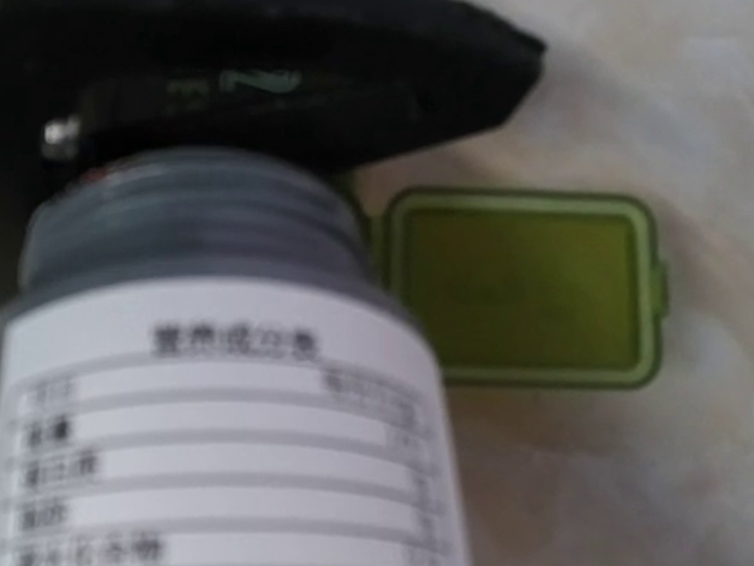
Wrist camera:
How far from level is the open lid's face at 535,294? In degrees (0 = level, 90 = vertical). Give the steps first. Normal (right, down, forward): x=0.07, y=-0.22, z=-0.97
Up: x=0.04, y=-0.20, z=-0.98
Result: 2 degrees
